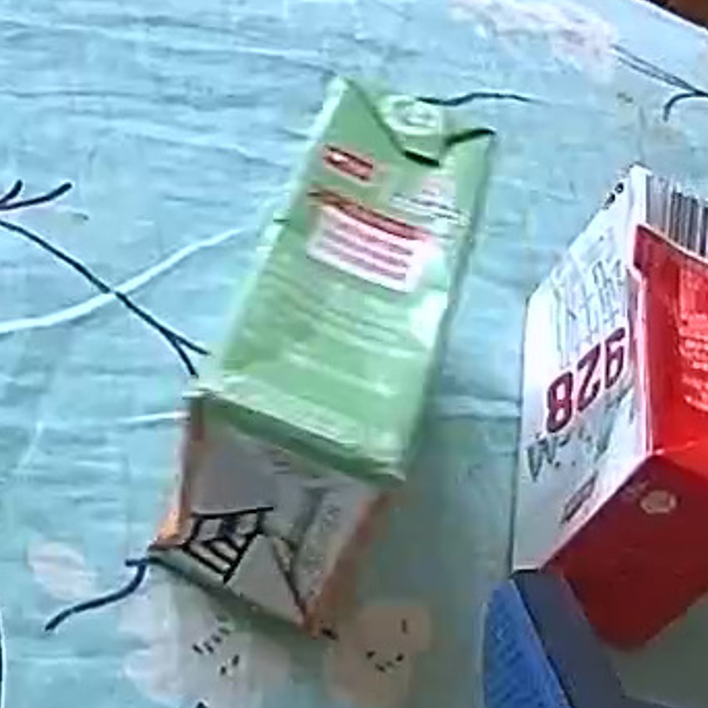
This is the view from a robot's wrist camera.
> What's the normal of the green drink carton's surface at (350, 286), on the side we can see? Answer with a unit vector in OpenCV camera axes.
x=0.31, y=-0.60, z=-0.74
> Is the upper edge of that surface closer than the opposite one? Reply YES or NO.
NO
